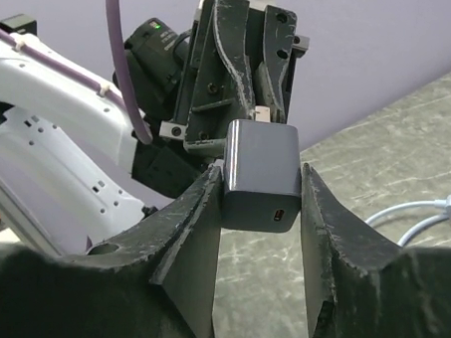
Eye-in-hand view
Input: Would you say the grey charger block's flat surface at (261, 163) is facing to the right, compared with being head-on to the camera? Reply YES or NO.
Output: YES
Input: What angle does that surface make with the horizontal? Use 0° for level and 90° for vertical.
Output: 40°
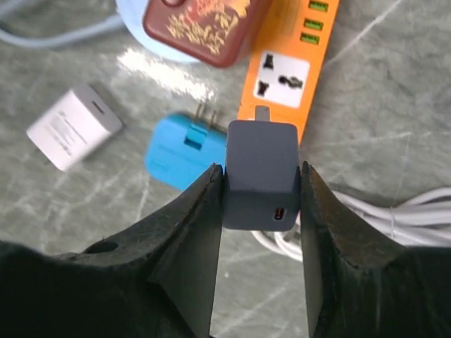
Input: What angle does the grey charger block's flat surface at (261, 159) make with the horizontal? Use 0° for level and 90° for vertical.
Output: 55°
